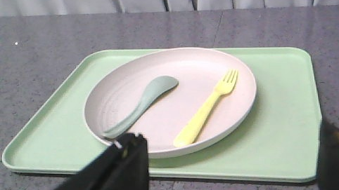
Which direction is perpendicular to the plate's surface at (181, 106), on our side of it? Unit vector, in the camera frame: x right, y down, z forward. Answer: [-0.15, -0.78, -0.61]
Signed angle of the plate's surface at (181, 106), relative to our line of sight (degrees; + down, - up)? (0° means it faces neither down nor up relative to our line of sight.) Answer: -50
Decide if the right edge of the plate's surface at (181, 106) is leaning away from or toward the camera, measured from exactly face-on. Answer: toward
